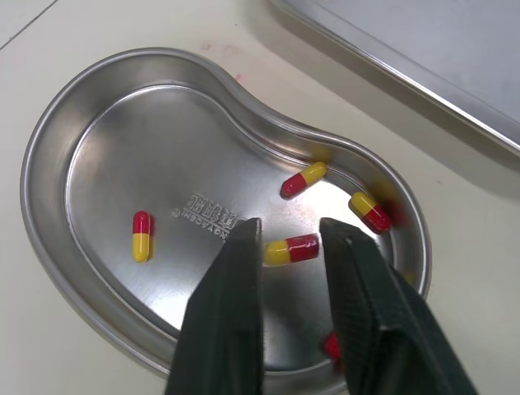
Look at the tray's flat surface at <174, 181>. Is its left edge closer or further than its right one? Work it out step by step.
Normal (right, down, forward): (-0.10, -0.24, -0.97)
Result: Further

